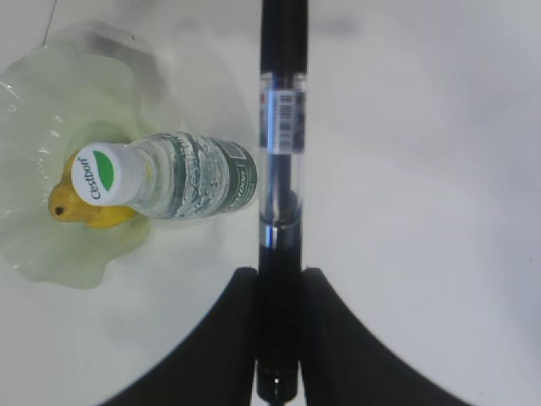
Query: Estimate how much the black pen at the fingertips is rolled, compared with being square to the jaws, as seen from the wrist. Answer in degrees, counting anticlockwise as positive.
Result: 0
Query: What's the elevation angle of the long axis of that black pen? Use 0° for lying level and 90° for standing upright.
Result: 3 degrees.
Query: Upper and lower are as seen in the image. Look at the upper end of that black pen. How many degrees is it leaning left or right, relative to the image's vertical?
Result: Right by 1 degree.
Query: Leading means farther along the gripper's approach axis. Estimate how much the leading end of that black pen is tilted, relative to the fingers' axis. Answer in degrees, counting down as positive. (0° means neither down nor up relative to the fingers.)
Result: -75
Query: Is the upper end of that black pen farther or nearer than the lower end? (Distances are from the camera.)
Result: Nearer.
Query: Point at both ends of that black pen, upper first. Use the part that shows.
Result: <286, 0> and <279, 404>
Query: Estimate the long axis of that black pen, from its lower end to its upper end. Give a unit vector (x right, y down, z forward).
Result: x=0.01, y=-0.99, z=-0.13
